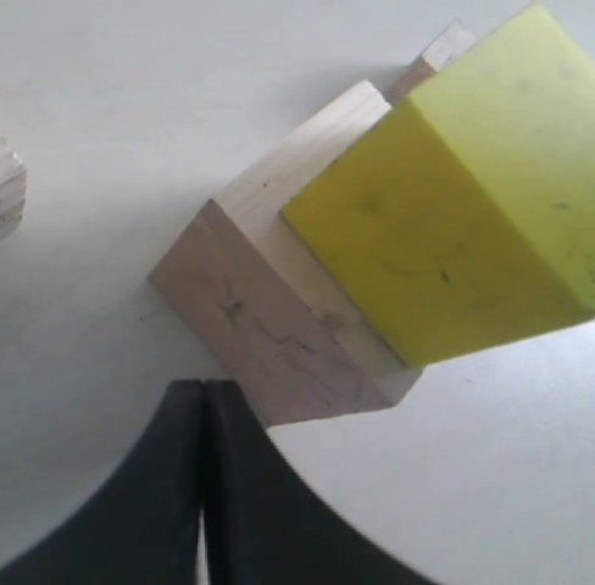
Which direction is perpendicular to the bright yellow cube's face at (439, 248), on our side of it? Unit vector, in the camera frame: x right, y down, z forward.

[-0.63, 0.58, -0.51]

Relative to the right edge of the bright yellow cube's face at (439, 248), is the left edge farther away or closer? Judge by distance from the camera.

Farther away.

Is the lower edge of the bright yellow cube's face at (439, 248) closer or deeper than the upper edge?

Deeper.

